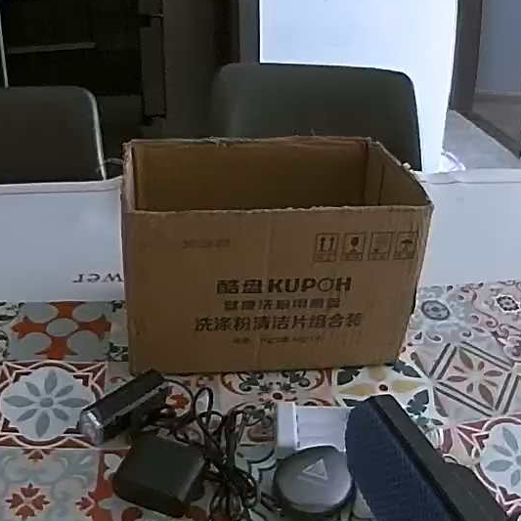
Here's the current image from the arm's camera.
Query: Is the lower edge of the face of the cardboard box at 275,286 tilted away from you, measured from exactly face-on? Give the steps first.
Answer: Normal (right, down, forward): [0.14, 0.54, -0.83]
Result: Yes
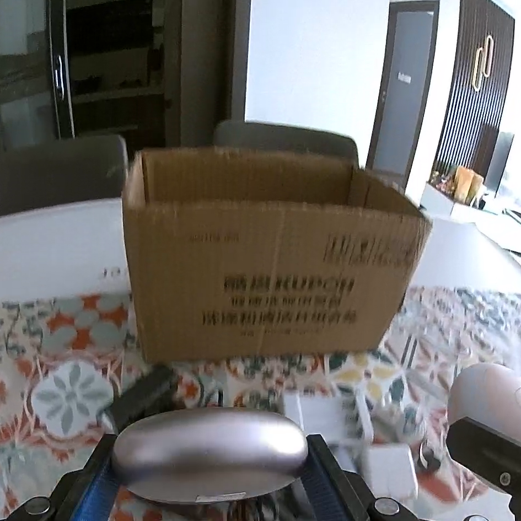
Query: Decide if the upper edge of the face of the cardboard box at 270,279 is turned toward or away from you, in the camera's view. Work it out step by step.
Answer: Normal (right, down, forward): [0.19, 0.56, -0.80]
Result: Toward
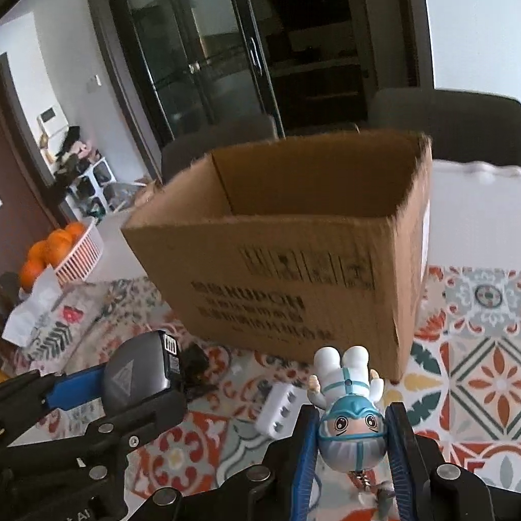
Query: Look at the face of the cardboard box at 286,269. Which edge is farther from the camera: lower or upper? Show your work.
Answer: Normal (right, down, forward): [-0.48, 0.65, -0.59]
Result: Lower
